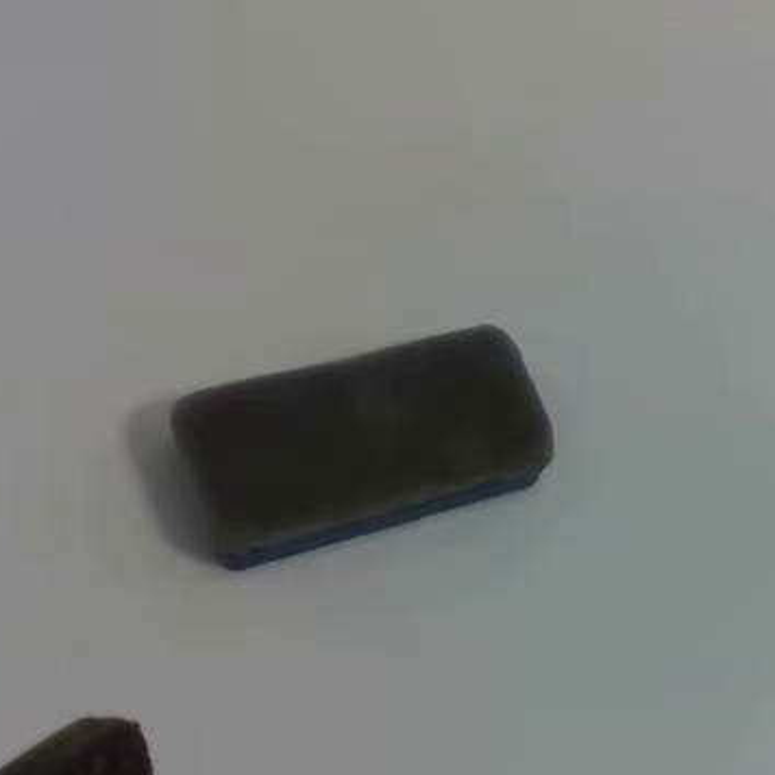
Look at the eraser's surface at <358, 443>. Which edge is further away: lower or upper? upper
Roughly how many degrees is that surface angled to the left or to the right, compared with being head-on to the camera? right by 7 degrees
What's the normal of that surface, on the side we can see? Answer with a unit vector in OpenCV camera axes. (0.14, -0.45, -0.88)
